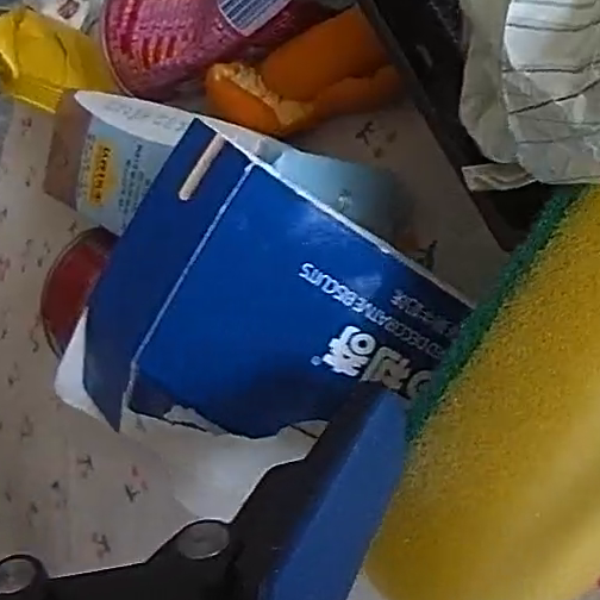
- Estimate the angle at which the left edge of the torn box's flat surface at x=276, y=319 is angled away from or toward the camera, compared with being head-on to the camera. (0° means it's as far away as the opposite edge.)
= 2 deg toward
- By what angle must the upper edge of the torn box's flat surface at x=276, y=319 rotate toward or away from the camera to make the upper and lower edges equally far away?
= turn it 15 deg away from the camera
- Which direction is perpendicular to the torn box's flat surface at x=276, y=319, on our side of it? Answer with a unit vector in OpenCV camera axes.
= x=0.06, y=0.24, z=-0.97
